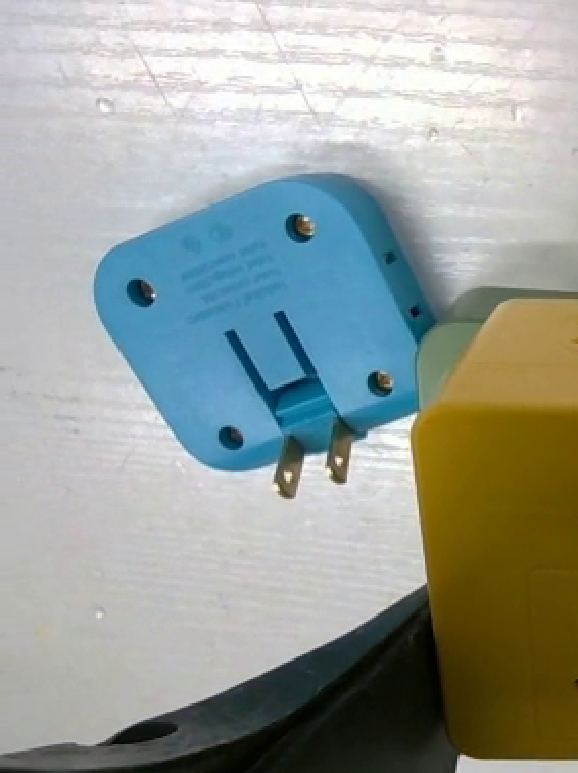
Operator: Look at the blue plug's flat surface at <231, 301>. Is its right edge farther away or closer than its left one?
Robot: closer
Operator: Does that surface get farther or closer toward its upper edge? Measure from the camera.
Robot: closer
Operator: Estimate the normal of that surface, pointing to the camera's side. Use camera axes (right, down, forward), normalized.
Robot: (-0.41, 0.33, -0.85)
